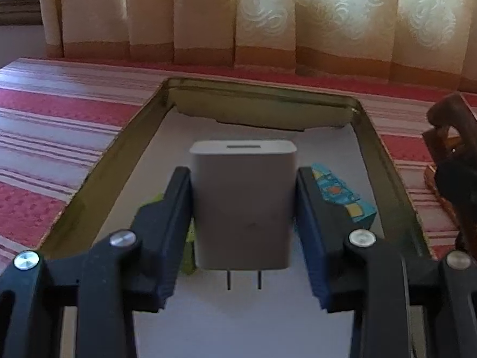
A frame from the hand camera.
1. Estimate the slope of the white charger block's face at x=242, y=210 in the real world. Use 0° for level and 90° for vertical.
72°
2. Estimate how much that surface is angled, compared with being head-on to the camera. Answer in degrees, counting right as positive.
-1
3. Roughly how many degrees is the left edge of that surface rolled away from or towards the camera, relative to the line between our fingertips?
2° away from the camera
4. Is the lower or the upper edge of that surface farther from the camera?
The lower edge
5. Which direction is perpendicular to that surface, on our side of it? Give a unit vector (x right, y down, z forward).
x=-0.03, y=0.33, z=-0.94
